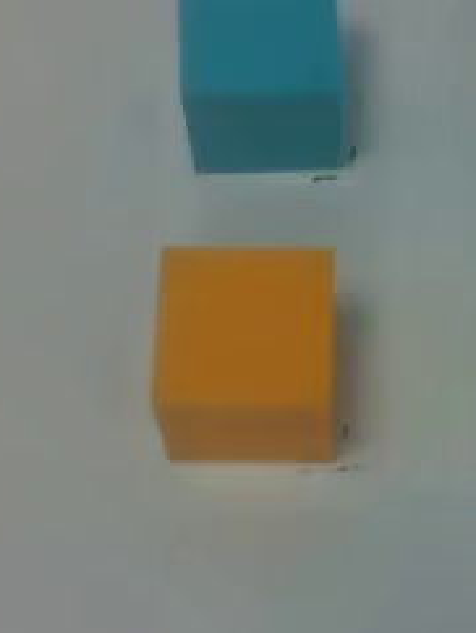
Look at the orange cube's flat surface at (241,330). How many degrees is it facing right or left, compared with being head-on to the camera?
4° left.
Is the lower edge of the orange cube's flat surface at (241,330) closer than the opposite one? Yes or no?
Yes.
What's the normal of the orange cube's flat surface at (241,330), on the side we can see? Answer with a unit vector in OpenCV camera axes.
(-0.06, -0.42, -0.90)
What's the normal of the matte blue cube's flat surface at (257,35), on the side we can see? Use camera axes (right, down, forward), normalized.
(-0.03, -0.44, -0.90)
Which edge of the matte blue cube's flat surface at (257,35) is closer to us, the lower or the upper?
The lower edge.
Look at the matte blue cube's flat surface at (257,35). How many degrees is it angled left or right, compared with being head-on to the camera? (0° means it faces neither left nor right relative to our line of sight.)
1° left.
